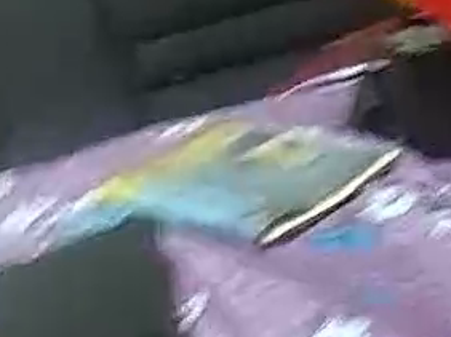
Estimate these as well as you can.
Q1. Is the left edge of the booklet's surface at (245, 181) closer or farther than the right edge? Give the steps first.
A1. Normal (right, down, forward): [-0.21, -0.90, -0.39]
Result: farther

